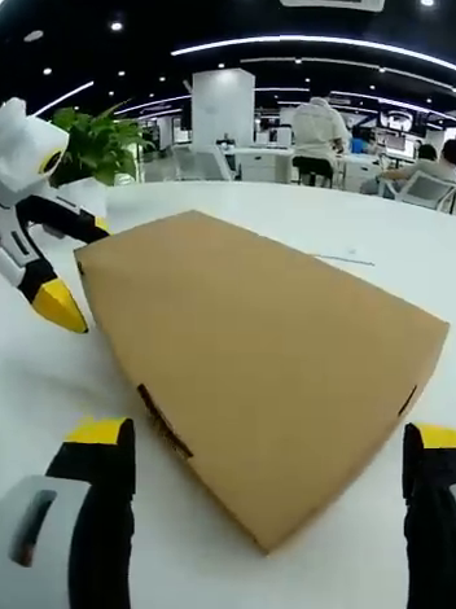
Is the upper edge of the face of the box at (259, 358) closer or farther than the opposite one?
farther
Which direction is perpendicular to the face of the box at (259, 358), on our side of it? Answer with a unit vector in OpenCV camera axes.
x=-0.08, y=-0.82, z=-0.57
